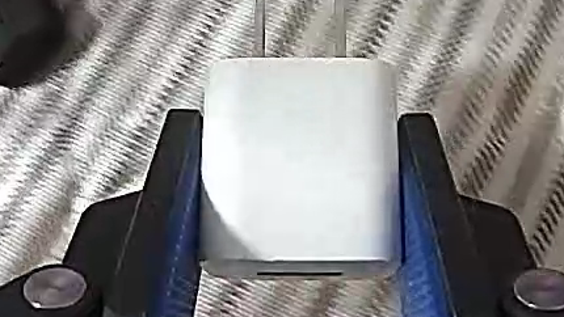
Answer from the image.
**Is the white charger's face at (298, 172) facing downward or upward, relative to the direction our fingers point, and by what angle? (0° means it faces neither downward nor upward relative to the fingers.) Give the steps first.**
Normal (right, down, forward): x=-0.03, y=-0.24, z=-0.97
Fingers: x=0.02, y=-0.52, z=0.86
Result: 45° up.

